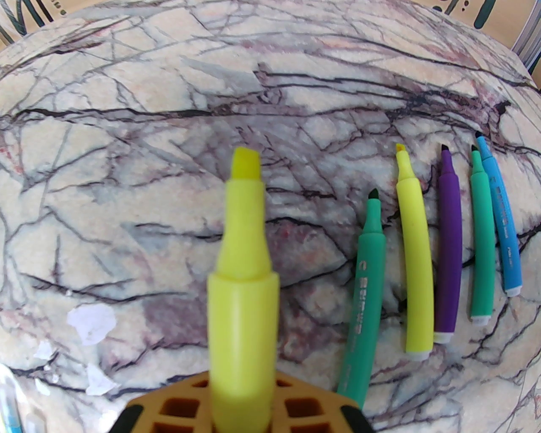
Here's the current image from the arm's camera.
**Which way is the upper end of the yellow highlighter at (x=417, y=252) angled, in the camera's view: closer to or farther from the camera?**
farther from the camera

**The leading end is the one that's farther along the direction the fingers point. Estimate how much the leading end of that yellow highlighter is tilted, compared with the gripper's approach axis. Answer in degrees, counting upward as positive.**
45

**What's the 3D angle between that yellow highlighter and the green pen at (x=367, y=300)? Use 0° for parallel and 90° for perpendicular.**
7 deg

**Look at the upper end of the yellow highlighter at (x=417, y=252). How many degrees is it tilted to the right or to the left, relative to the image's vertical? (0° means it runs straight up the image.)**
to the left by 6 deg

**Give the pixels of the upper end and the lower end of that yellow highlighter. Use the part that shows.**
(x=397, y=144) and (x=418, y=360)

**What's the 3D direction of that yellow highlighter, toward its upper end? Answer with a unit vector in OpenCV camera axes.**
x=-0.01, y=-0.95, z=0.32

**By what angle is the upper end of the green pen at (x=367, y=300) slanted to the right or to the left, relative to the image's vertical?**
to the right by 6 deg

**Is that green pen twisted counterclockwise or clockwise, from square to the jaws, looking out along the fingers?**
clockwise

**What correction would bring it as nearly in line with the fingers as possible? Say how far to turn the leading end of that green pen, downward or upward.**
turn it downward by 46 deg

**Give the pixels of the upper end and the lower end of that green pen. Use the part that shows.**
(x=371, y=189) and (x=347, y=407)

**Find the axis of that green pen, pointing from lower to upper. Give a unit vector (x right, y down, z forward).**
x=0.12, y=-0.94, z=0.30

